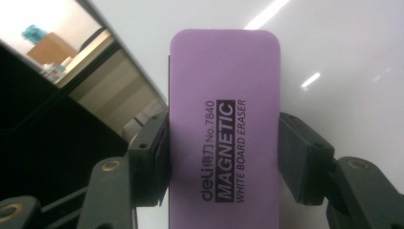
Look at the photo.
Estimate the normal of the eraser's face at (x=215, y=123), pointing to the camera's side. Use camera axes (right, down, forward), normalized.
x=-0.09, y=0.02, z=-1.00

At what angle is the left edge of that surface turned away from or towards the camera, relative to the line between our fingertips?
away by 5°

